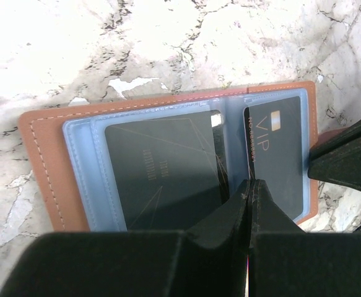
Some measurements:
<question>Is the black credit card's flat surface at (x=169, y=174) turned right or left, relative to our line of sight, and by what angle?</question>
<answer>21 deg right</answer>
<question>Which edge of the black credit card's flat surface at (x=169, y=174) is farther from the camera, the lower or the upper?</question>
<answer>lower</answer>
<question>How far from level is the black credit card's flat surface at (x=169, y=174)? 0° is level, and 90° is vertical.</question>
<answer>2 deg</answer>
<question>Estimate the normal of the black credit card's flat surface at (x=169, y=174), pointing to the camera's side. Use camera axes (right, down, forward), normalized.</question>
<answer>[0.38, 0.13, -0.92]</answer>
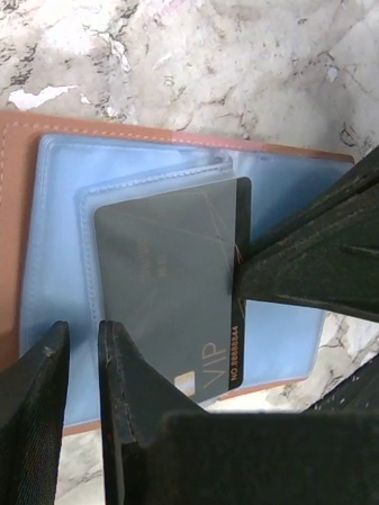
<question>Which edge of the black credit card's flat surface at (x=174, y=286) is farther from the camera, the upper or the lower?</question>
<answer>lower</answer>
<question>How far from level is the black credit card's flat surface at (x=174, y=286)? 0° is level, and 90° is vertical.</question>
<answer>4 deg</answer>
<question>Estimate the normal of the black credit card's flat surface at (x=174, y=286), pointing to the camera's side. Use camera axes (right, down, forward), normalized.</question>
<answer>[0.58, 0.20, -0.79]</answer>
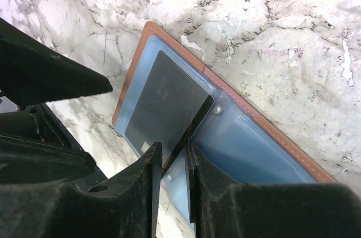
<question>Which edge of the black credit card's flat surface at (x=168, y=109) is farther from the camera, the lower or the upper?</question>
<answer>lower</answer>
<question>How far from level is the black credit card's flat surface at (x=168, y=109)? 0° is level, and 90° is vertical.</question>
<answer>1 deg</answer>
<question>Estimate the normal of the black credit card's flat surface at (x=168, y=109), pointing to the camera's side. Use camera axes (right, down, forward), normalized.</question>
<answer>[-0.65, 0.16, -0.74]</answer>
